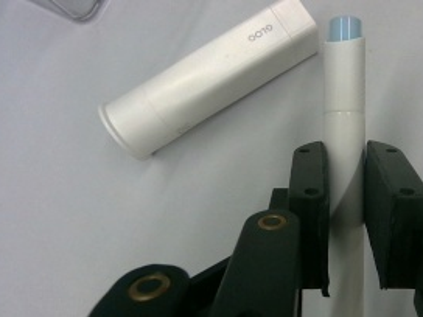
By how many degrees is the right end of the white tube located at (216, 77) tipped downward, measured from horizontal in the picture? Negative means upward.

-31

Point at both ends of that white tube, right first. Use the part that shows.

(313, 20) and (114, 138)

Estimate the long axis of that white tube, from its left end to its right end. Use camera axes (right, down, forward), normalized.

[0.83, -0.54, -0.16]

